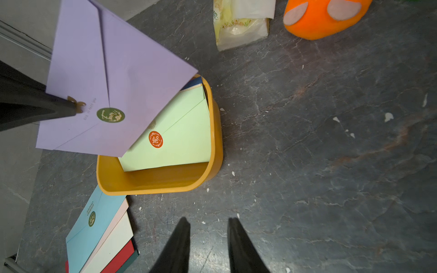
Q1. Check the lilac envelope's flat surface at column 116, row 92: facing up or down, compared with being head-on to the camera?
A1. down

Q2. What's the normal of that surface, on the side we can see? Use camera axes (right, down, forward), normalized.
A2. [0.31, 0.83, -0.46]

